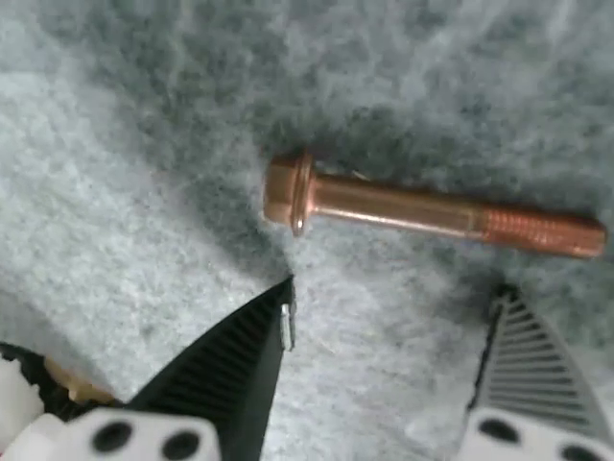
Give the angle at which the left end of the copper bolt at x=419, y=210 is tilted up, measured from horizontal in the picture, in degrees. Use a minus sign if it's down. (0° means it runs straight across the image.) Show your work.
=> Ends: left x=264, y=183; right x=605, y=243
Result: 10
